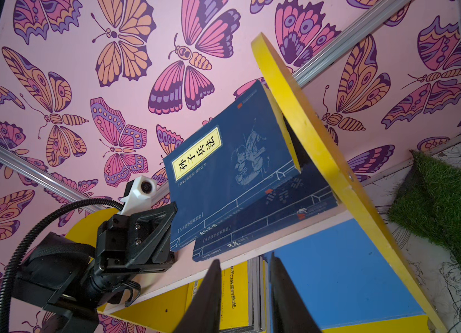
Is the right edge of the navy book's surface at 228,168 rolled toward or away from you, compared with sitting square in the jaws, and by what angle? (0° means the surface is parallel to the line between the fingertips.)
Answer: 38° toward
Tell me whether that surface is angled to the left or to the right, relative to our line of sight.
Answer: left
